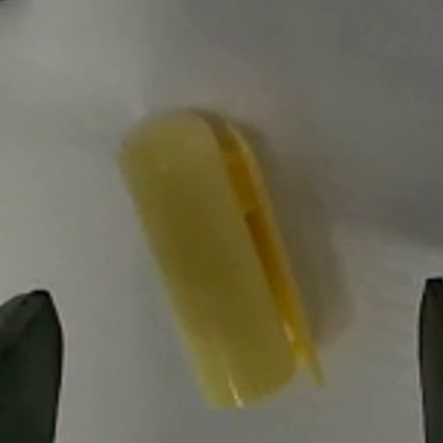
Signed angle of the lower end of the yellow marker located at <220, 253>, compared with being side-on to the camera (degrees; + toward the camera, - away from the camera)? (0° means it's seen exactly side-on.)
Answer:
-15
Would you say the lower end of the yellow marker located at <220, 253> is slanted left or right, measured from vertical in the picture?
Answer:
right
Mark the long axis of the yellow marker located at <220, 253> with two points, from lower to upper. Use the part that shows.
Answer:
<265, 398> and <176, 110>
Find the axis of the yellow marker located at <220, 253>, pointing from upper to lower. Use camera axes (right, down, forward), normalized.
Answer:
(0.29, 0.93, 0.22)
